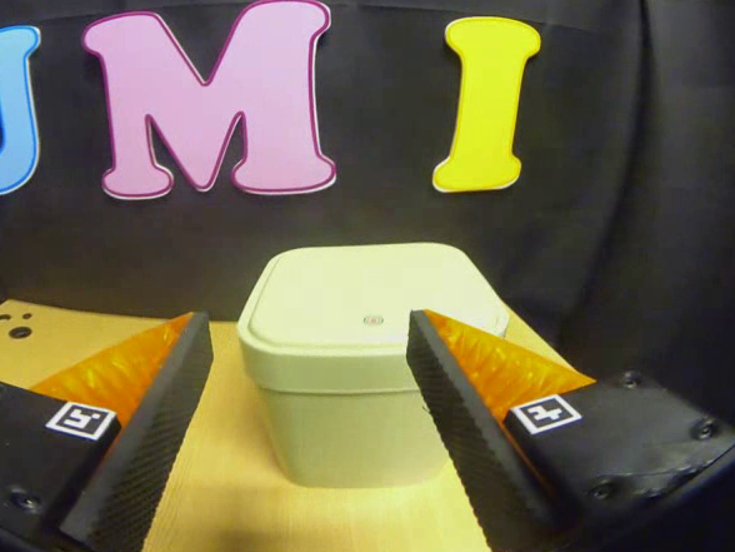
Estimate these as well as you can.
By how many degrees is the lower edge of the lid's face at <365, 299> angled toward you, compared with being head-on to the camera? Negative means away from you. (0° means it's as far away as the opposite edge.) 58
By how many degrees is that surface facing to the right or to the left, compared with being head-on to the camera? 1 deg to the left
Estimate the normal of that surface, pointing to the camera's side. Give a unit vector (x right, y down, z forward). [-0.01, -0.88, -0.47]
